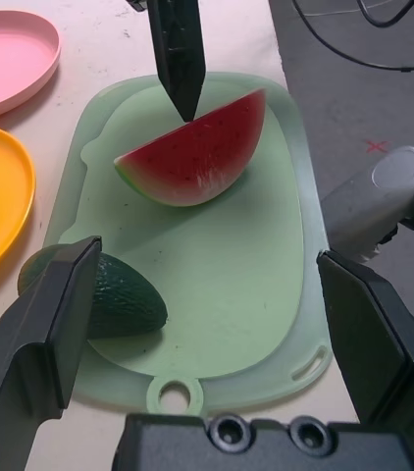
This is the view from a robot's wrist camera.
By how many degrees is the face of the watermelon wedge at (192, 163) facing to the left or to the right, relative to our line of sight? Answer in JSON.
{"direction": "right", "degrees": 35}
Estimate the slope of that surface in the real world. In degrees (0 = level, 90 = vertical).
66 degrees.
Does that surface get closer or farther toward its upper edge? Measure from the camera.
Closer.
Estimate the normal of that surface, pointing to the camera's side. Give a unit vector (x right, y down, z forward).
[0.59, 0.35, -0.73]
